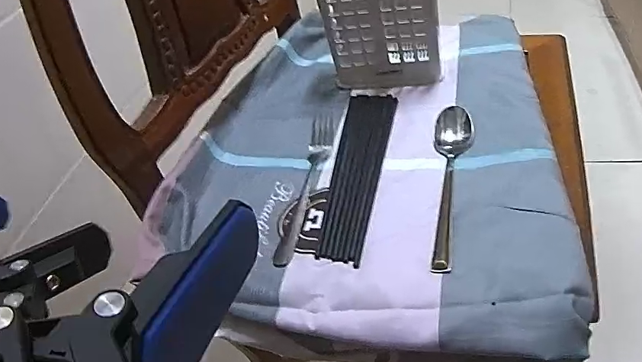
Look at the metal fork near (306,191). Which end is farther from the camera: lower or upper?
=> upper
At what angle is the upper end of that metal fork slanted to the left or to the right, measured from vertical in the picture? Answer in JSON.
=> {"direction": "right", "degrees": 18}
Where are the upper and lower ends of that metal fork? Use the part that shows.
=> (332,114) and (283,268)
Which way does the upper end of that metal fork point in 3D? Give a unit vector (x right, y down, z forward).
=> (0.22, -0.69, 0.69)
